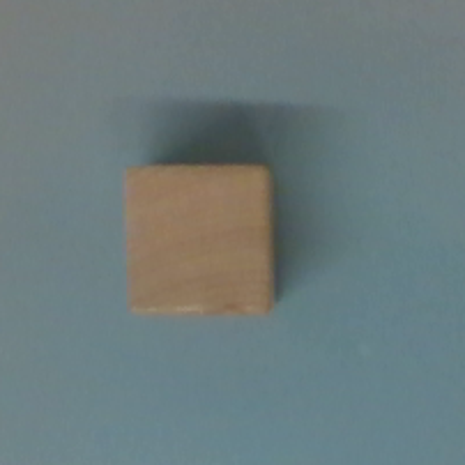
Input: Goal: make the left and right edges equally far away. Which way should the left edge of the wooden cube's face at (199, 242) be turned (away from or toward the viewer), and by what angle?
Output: Turn it 6° toward the viewer.
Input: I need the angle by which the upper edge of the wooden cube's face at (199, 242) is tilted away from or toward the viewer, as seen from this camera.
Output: 0°.
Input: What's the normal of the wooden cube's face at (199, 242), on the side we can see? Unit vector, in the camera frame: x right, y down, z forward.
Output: [-0.08, 0.00, -1.00]
